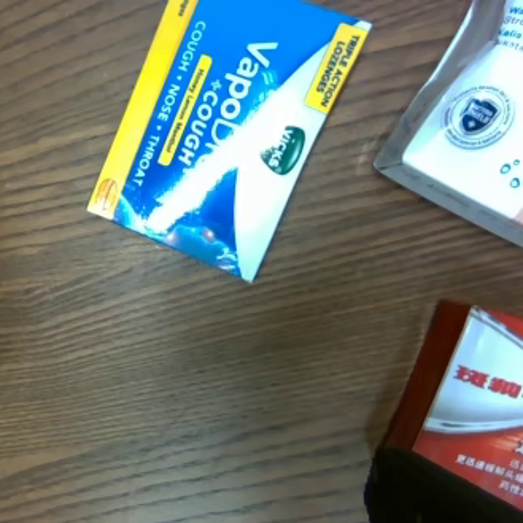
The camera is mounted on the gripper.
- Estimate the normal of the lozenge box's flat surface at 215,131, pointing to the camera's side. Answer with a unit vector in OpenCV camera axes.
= [0.01, 0.09, -1.00]
